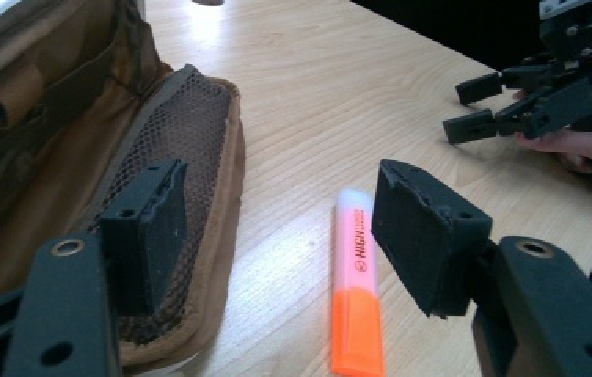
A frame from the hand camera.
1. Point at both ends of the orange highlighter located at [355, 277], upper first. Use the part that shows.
[352, 189] and [357, 376]
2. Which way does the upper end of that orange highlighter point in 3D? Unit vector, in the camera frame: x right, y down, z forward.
[0.09, -0.73, 0.67]
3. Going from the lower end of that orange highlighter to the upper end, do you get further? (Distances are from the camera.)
yes
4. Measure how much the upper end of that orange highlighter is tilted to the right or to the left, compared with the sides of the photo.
to the left by 1°
